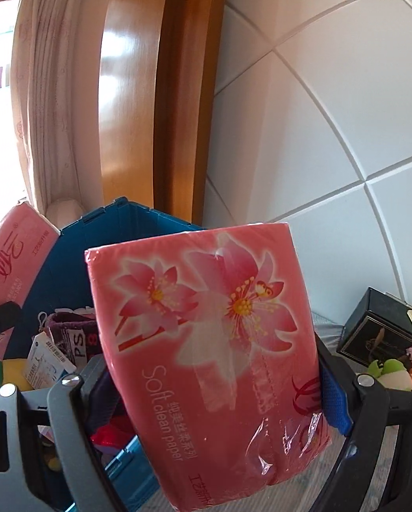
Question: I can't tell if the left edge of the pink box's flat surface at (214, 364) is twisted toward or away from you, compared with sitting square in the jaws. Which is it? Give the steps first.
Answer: Normal (right, down, forward): x=0.19, y=-0.25, z=-0.95
Line between the fingertips: x=1.00, y=0.00, z=-0.04
Result: toward me

